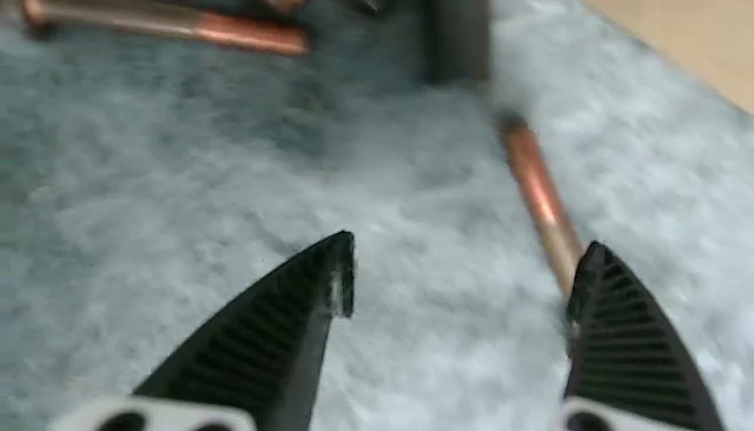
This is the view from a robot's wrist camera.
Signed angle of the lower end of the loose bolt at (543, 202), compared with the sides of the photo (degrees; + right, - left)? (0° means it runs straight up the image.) 22
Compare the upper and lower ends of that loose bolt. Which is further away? lower
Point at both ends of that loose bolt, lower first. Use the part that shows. (580, 295) and (508, 115)
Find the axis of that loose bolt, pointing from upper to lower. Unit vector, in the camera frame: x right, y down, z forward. (0.39, 0.90, 0.18)
